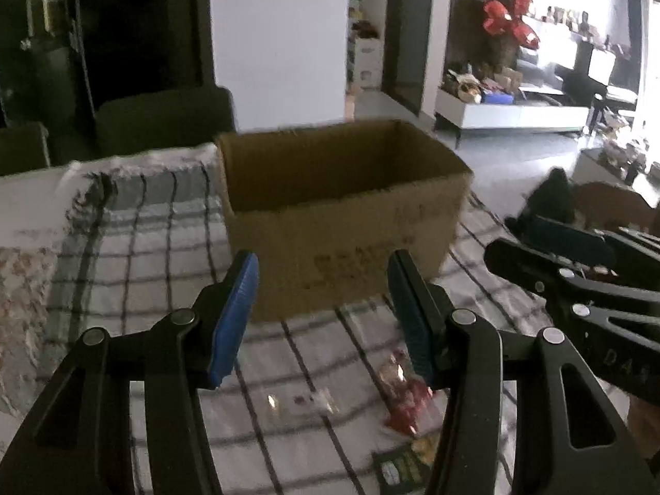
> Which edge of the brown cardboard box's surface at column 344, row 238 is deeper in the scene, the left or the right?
the right edge
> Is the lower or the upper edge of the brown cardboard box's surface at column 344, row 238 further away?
the lower edge
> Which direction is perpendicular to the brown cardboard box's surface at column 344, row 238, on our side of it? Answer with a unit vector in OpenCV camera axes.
(0.32, 0.69, -0.65)
